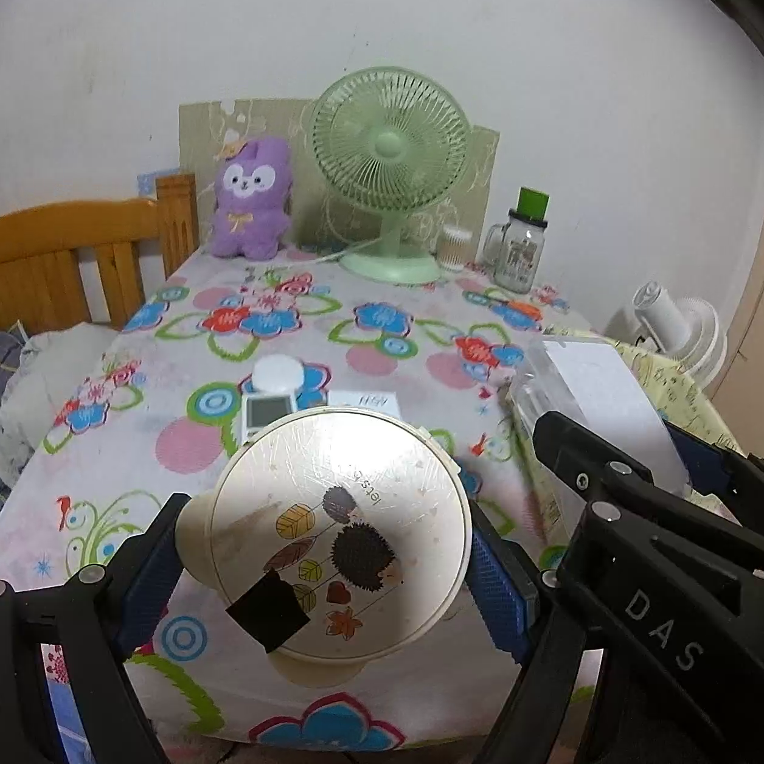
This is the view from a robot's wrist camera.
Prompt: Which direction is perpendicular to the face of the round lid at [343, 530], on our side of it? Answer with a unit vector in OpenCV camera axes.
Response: x=0.16, y=-0.30, z=-0.94

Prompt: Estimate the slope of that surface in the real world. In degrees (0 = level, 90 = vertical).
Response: 34 degrees

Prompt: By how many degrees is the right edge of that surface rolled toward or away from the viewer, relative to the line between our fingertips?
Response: 1 degree toward the viewer

